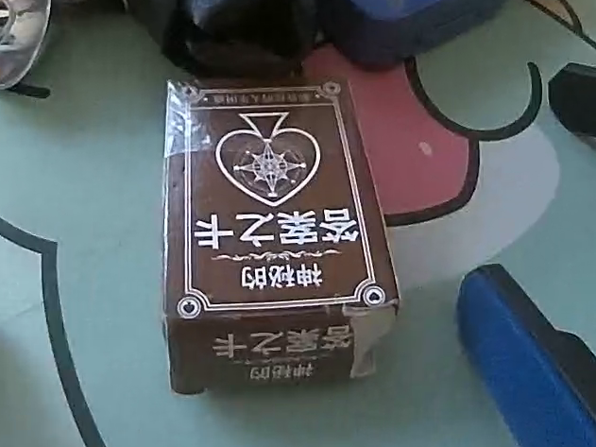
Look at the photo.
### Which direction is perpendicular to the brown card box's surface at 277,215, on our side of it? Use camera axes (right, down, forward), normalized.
(0.11, -0.51, -0.85)

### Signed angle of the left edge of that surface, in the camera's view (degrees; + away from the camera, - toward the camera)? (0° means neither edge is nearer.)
-5

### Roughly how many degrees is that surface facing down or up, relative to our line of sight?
32 deg up

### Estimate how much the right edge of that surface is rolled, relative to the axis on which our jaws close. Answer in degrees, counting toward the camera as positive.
1

